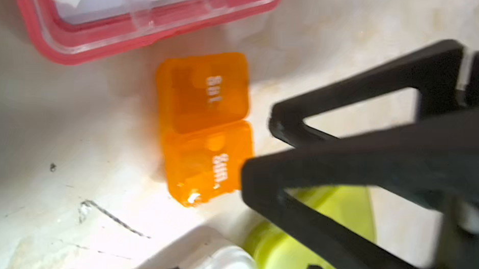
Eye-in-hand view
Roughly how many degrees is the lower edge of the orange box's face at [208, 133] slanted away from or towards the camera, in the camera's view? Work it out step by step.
Normal (right, down, forward): (0.57, 0.08, -0.82)
Result: away from the camera by 6 degrees

